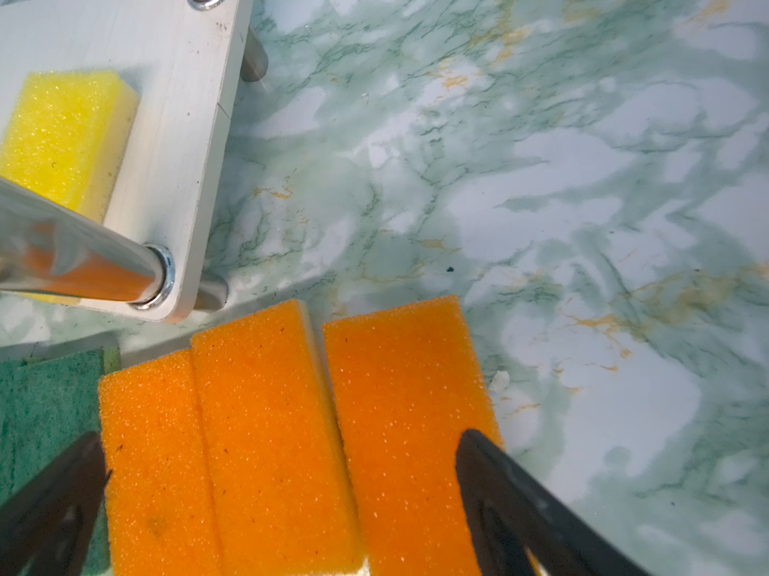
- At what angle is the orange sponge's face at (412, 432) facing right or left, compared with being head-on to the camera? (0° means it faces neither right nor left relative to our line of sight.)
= left by 1°
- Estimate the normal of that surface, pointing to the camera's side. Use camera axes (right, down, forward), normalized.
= x=-0.06, y=-0.14, z=-0.99
